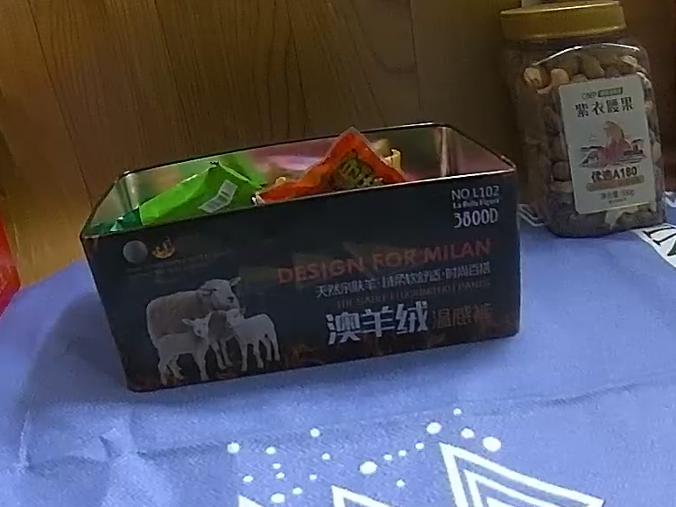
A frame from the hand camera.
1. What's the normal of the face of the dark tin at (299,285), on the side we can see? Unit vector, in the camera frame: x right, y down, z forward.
[0.15, 0.36, -0.92]
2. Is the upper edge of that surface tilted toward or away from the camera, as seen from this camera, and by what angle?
24 deg toward
